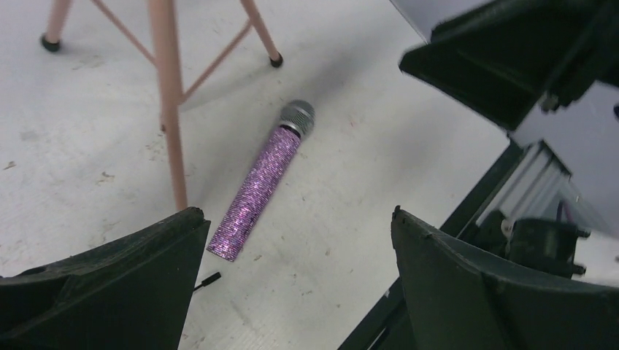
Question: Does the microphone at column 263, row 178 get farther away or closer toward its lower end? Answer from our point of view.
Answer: closer

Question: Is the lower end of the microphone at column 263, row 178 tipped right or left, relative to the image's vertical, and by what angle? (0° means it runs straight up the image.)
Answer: 29° left

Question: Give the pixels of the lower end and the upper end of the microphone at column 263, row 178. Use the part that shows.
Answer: column 220, row 257 and column 306, row 102

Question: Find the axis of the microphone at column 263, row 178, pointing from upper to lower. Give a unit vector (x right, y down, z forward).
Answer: (-0.42, 0.84, -0.35)

